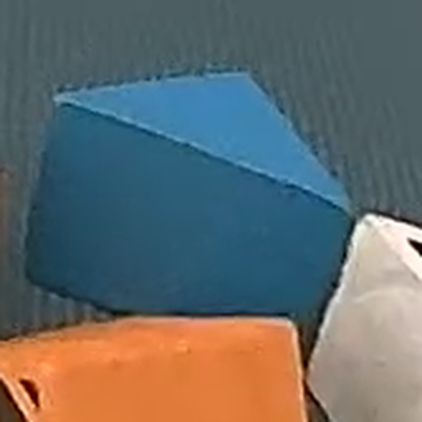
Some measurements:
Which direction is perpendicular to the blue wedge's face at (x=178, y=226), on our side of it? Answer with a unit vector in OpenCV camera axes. x=-0.28, y=0.54, z=-0.80
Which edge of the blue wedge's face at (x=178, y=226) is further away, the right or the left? the left edge
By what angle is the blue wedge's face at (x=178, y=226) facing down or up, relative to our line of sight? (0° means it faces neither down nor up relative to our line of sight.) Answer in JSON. {"direction": "down", "degrees": 35}
